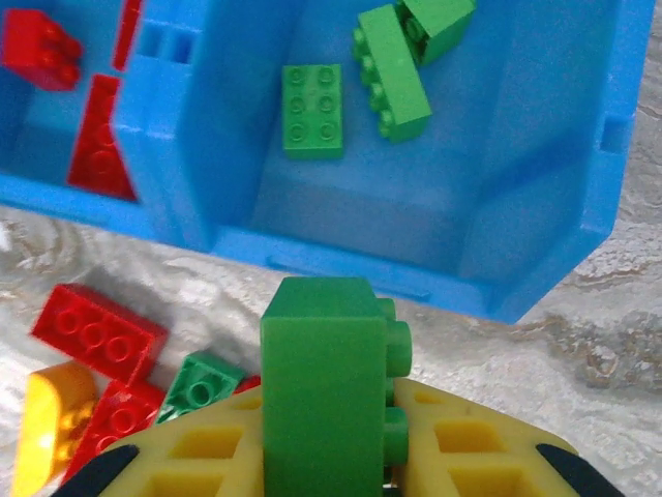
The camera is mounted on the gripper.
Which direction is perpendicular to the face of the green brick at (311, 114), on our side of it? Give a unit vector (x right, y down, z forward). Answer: [-0.05, -0.05, -1.00]
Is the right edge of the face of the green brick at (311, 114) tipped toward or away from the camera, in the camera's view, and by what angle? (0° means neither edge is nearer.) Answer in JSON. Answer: {"direction": "toward", "degrees": 6}
